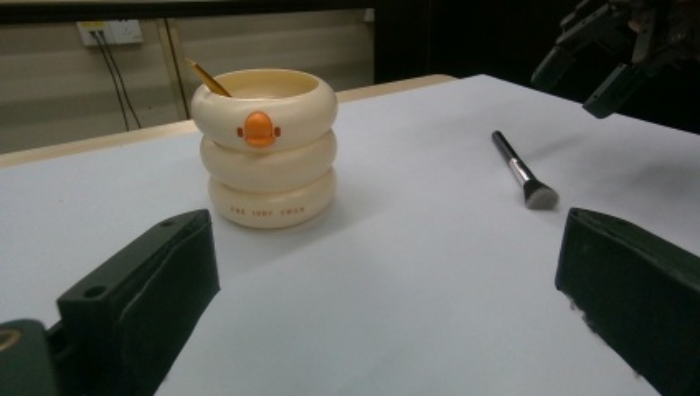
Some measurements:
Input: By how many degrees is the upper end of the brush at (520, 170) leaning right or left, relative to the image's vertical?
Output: Left by 35 deg.
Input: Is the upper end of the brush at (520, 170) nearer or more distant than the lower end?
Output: More distant.
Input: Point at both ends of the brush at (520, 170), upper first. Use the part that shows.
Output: (493, 131) and (548, 211)
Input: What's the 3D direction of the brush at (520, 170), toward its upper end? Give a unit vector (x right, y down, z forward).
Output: (0.09, -0.52, 0.85)
